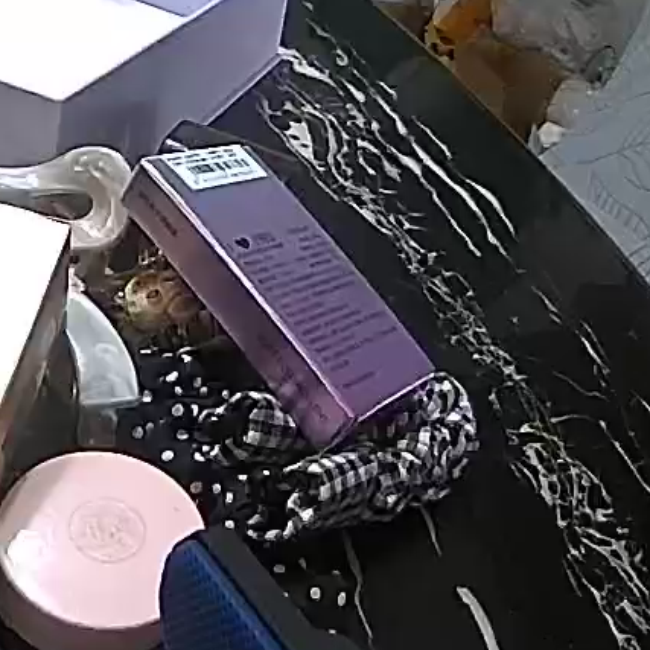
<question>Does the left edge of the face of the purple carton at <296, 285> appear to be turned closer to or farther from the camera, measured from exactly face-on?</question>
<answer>Closer</answer>
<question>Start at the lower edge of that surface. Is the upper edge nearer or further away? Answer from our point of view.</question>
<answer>Further away</answer>
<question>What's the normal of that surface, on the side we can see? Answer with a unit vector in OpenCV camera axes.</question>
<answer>x=0.57, y=-0.64, z=-0.51</answer>
